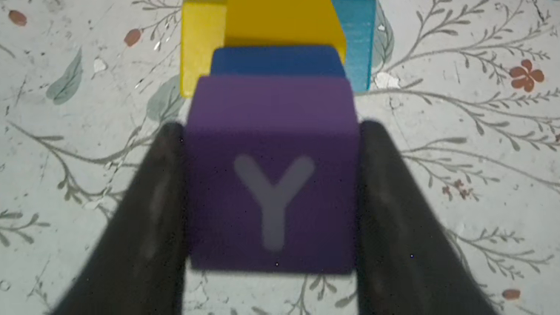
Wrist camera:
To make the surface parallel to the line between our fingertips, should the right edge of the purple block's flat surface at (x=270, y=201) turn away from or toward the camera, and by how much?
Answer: Turn it away from the camera by 2 deg
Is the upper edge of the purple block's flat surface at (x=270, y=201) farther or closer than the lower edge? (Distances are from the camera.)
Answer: Closer
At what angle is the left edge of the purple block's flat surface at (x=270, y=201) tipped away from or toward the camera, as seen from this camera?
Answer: Away from the camera by 2 deg
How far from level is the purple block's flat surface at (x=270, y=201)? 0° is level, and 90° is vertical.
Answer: 2 deg
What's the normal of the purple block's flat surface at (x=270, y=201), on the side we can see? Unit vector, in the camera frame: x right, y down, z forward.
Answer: [-0.01, 0.61, -0.79]
